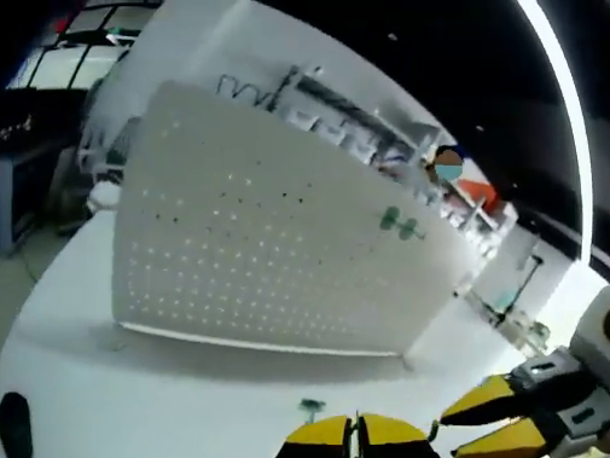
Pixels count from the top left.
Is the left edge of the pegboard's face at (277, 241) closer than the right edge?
yep
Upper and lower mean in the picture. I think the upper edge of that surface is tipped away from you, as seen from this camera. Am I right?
nope
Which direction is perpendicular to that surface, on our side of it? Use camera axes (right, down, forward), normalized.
(0.29, 0.38, -0.88)
